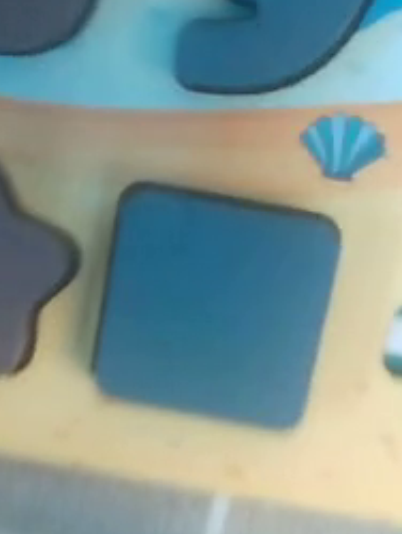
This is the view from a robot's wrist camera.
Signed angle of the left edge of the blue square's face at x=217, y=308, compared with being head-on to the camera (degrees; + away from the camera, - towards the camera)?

-1

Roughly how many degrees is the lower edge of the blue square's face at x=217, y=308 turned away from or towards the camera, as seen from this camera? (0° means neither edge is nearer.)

Away from the camera by 8°

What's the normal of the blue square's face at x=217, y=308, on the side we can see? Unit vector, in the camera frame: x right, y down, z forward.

(0.00, 0.10, -0.99)

